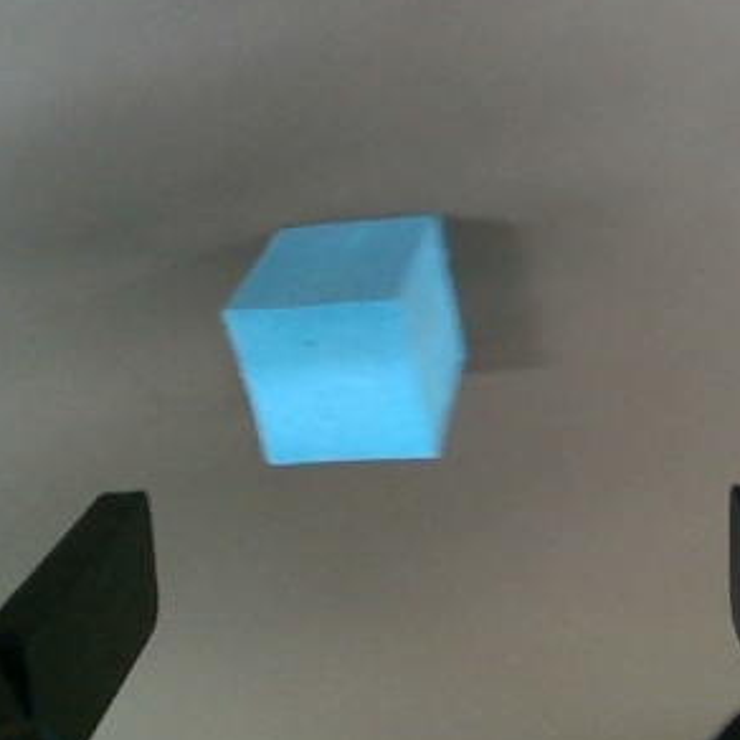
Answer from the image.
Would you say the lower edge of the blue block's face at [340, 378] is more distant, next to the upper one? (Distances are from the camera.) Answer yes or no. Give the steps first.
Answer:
Normal (right, down, forward): [-0.23, 0.52, -0.82]
Result: Yes.
